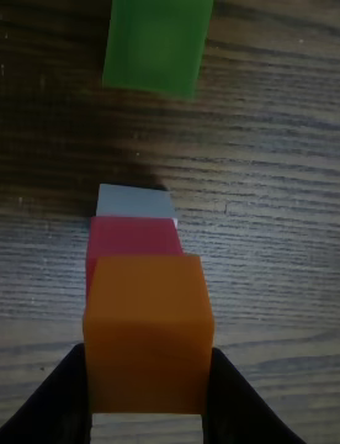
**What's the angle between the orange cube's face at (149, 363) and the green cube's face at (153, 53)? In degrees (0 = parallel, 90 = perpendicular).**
5°

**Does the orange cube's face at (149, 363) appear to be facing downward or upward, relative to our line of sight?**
downward

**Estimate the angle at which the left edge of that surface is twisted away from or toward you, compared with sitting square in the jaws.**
4° toward me

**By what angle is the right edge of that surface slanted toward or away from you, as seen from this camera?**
1° away from me

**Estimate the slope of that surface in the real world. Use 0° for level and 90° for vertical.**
5°

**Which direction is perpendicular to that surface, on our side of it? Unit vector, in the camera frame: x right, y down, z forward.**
[0.06, 0.33, -0.94]

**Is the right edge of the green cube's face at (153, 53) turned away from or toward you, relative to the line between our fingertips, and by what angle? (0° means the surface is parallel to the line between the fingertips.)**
8° away from me

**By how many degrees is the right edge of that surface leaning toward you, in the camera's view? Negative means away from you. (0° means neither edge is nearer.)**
-6

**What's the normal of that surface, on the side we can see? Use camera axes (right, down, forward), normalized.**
[0.14, 0.38, -0.91]

